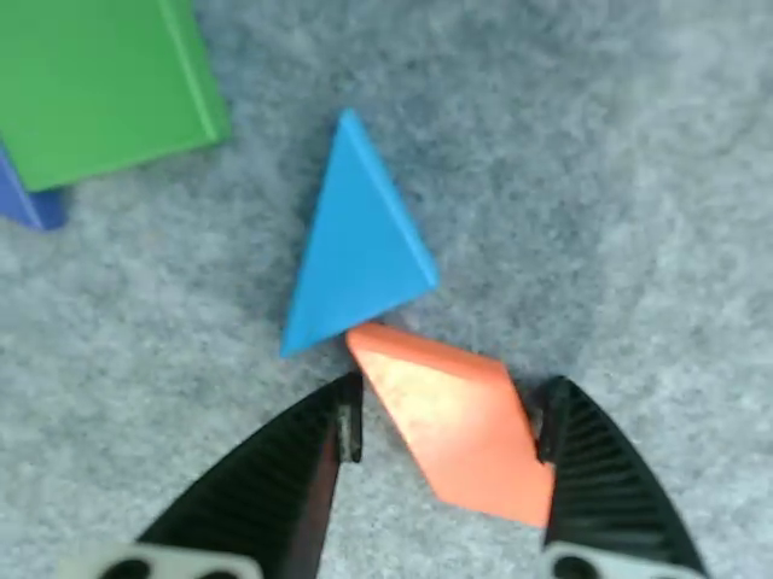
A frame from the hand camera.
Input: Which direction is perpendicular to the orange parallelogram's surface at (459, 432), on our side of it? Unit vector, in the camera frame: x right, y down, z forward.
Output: (-0.05, 0.43, -0.90)
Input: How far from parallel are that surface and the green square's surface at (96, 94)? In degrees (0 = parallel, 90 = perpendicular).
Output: 3°.
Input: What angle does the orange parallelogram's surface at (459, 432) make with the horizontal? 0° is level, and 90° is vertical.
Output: 3°.
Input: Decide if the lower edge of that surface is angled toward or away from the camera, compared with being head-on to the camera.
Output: Away.
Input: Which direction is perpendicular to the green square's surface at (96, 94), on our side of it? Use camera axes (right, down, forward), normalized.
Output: (-0.03, 0.39, -0.92)
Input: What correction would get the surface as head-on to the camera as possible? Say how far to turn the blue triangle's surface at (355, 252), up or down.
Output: Turn it 19° up.
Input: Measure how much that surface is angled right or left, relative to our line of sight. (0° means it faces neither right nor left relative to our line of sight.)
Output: 5° left.
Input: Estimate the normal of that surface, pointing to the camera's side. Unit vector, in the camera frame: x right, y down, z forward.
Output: (-0.02, 0.39, -0.92)
